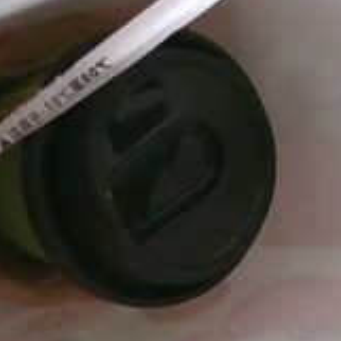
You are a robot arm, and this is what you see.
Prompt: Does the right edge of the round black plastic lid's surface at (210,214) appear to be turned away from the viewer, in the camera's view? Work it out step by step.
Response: Normal (right, down, forward): x=0.58, y=-0.01, z=-0.82
Result: Yes

